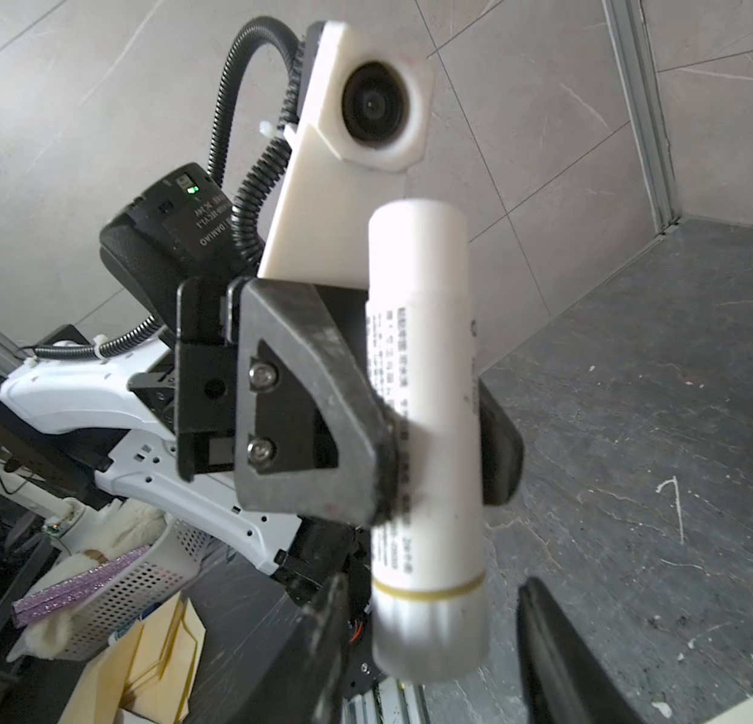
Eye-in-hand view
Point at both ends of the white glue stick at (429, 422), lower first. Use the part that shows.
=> (439, 682) and (419, 199)
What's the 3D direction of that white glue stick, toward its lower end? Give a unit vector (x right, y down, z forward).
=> [0.04, 1.00, -0.07]
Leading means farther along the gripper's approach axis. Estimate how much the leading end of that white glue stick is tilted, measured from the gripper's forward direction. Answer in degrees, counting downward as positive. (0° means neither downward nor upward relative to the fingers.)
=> -60
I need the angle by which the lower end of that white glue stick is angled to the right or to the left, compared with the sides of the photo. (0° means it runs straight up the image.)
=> 2 deg to the right
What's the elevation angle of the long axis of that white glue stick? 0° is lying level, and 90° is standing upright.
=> 44 deg
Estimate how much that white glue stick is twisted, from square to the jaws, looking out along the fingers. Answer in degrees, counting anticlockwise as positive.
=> 3
